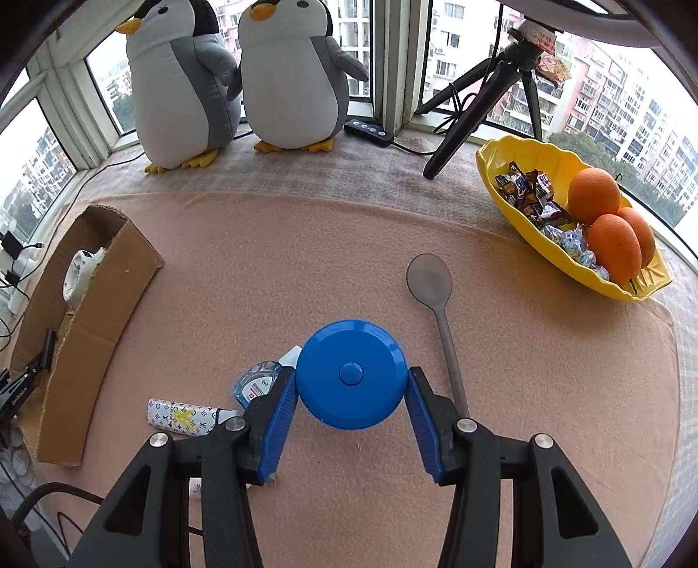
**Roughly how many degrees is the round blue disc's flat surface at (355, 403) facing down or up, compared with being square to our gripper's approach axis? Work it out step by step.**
Normal (right, down, forward): x=-0.03, y=-0.34, z=-0.94
Fingers: x=0.00, y=-0.19, z=0.98
Result: Up by 30°.

